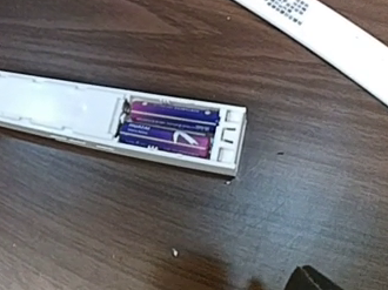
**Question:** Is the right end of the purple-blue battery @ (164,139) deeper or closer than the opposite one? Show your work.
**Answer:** Ends: right (210,147); left (119,131)
Axis, left to right (right, down, forward): [0.97, 0.18, -0.17]
Result: Closer

